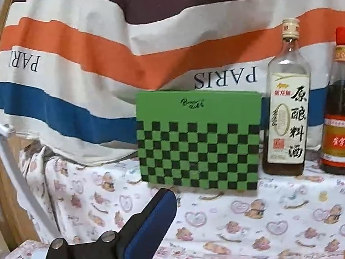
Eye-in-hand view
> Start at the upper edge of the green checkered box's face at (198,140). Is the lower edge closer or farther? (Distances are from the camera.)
farther
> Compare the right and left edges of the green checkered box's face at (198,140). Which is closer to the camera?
right
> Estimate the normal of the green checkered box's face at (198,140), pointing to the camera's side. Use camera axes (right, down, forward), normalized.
(-0.34, 0.20, -0.92)
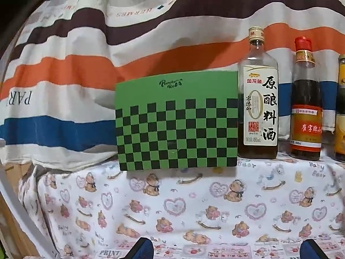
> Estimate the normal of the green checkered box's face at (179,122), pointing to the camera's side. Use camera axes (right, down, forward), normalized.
(-0.22, 0.04, -0.97)
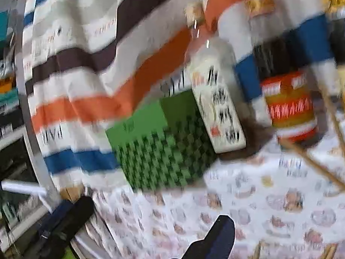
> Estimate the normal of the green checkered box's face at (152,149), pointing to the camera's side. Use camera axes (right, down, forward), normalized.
(-0.60, 0.36, -0.71)
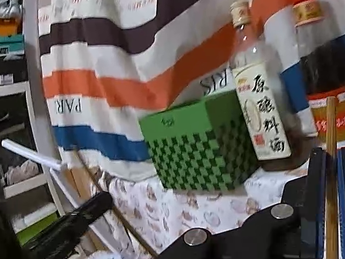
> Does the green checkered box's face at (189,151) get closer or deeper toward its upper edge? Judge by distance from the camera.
closer
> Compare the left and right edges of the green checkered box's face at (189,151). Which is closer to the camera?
right
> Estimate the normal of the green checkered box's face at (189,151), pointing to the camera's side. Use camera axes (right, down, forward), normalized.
(-0.70, 0.32, -0.64)
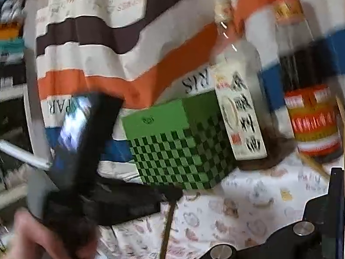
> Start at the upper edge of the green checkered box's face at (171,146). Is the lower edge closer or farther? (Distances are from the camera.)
farther
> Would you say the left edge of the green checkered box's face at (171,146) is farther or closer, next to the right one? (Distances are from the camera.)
farther
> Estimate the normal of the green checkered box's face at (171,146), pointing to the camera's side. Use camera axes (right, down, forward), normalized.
(-0.68, 0.30, -0.67)
